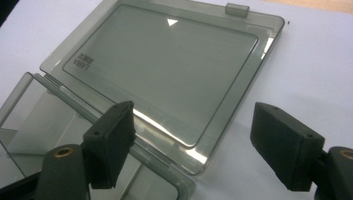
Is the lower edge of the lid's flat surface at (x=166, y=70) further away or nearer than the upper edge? nearer
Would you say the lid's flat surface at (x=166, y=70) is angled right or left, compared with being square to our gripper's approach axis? left
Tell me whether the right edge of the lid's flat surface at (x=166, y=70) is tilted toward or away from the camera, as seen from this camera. toward
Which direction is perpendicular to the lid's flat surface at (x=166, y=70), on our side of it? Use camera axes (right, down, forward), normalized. [-0.34, -0.32, -0.89]
